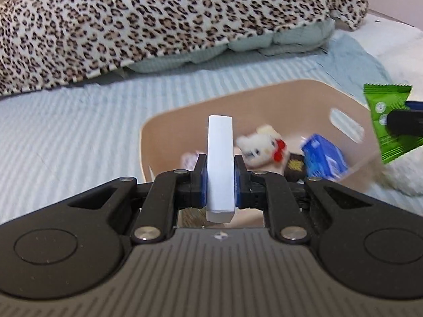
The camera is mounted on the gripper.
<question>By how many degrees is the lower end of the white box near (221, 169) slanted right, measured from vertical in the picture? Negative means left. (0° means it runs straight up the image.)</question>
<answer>-1</answer>
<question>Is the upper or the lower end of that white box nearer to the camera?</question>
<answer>the lower end</answer>
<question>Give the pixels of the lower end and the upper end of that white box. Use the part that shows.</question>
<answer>(220, 222) and (221, 115)</answer>
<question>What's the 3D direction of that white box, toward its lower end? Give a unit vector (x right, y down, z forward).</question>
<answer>(-0.04, 0.88, -0.48)</answer>
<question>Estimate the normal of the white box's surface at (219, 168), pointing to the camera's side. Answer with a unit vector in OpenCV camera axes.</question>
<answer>(0.03, -0.48, -0.88)</answer>
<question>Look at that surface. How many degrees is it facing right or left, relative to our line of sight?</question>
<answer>4° right</answer>
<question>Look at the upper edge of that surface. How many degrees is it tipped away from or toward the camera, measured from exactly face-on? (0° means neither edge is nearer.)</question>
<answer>27° away from the camera</answer>
